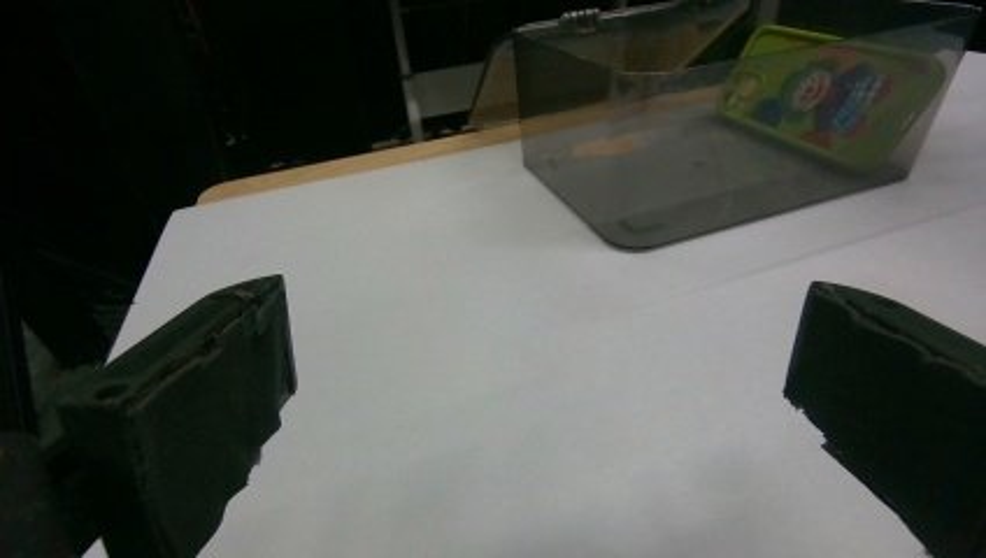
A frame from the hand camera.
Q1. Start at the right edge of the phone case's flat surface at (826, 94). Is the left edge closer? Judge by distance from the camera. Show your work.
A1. Normal (right, down, forward): x=0.33, y=0.52, z=-0.79
Result: Yes.

